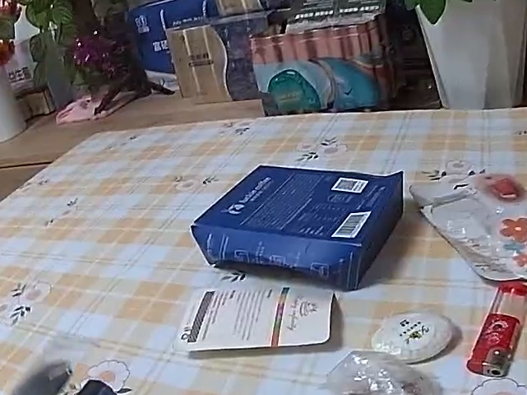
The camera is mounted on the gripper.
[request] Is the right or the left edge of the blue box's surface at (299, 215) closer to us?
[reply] Right
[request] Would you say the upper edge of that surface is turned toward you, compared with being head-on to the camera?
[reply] No
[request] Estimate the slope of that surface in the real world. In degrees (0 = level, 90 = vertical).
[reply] 2 degrees
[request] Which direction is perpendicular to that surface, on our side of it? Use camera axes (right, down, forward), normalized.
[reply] [-0.18, -0.88, -0.43]
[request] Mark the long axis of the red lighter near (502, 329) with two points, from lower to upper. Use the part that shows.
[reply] (483, 376) and (519, 280)
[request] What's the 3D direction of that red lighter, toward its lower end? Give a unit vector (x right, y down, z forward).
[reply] [-0.57, 0.42, -0.71]
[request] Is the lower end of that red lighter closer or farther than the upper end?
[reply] Closer
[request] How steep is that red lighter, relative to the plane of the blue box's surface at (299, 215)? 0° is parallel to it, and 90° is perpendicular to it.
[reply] 2 degrees
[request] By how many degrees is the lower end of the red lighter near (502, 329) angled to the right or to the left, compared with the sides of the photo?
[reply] 20 degrees left
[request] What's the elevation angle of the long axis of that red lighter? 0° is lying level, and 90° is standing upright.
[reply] 4 degrees
